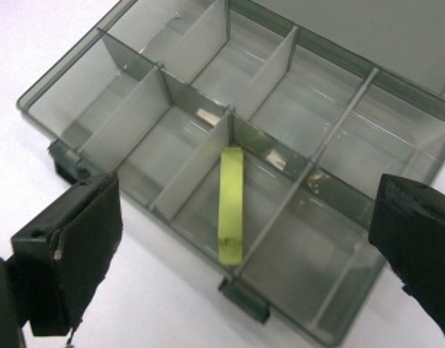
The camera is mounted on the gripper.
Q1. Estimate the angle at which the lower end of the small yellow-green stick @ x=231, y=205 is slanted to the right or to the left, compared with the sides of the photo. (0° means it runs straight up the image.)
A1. 1 degree to the left

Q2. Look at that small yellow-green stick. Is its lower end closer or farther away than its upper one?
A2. Closer

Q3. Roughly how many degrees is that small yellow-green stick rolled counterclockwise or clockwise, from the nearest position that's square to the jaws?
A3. 2 degrees clockwise

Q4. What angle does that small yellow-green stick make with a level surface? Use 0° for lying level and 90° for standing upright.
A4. 1 degree

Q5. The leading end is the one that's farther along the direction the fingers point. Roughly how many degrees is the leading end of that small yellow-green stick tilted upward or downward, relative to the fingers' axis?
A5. 54 degrees upward

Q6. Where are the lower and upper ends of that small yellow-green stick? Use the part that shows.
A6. x=229, y=264 and x=232, y=148

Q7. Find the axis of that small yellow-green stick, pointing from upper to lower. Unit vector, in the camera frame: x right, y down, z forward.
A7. x=-0.03, y=0.95, z=-0.32

